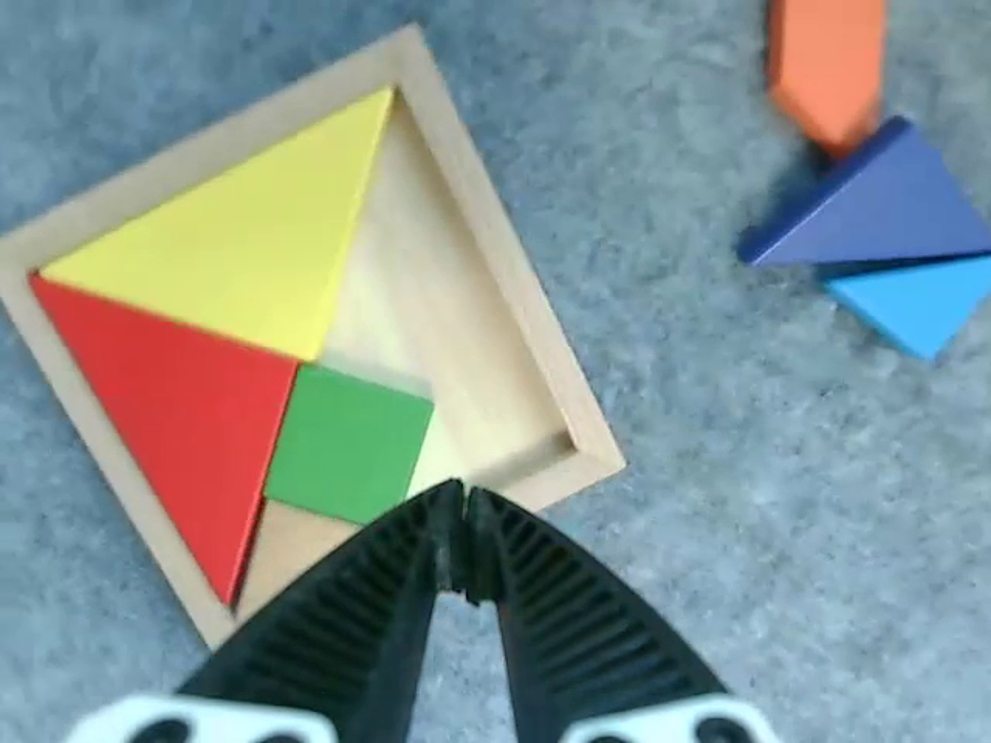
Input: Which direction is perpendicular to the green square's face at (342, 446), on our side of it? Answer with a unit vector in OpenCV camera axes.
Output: [0.02, 0.13, -0.99]
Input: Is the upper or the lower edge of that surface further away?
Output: Lower
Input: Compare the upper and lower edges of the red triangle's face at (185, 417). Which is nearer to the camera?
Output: Upper
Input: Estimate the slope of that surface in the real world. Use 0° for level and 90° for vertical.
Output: 1°
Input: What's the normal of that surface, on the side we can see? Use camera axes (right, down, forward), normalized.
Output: [0.00, 0.15, -0.99]
